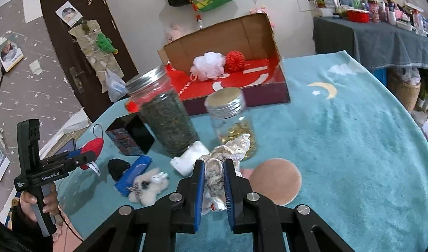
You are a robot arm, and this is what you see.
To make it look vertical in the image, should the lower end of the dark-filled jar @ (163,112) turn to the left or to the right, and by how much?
turn it 30° left
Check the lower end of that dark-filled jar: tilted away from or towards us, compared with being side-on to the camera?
away
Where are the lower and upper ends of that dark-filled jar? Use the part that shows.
(186,151) and (142,72)
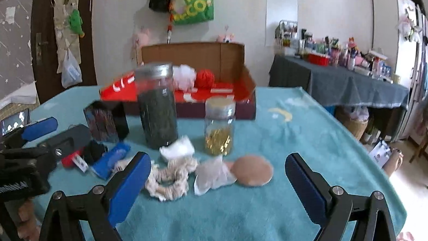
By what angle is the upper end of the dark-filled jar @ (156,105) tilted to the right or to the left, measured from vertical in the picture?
10° left
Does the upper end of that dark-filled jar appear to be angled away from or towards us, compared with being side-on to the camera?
towards
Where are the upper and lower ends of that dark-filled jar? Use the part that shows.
(150,63) and (165,147)
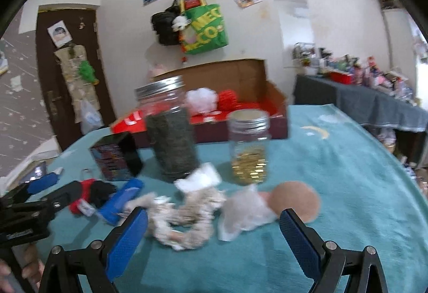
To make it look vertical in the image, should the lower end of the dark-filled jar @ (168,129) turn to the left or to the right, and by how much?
turn it 13° left
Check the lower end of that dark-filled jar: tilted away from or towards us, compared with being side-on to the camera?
away
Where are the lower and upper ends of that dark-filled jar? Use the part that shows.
(181,178) and (158,80)
